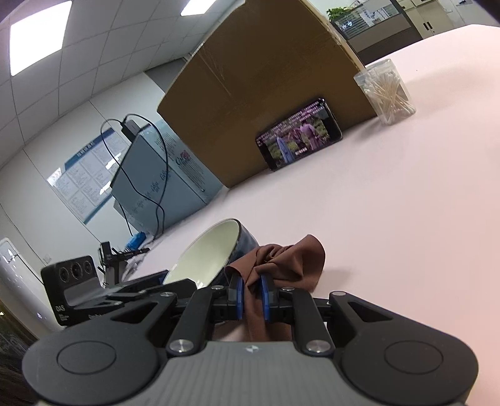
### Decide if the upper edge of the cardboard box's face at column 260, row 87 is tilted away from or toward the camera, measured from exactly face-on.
Toward

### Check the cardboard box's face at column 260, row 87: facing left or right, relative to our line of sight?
Left

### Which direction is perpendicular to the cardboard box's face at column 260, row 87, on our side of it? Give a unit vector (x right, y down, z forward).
x=-0.44, y=0.63, z=-0.64

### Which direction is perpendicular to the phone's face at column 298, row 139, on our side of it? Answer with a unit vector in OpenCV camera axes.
x=-0.66, y=0.32, z=-0.68

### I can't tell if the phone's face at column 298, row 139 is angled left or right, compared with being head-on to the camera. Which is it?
Left

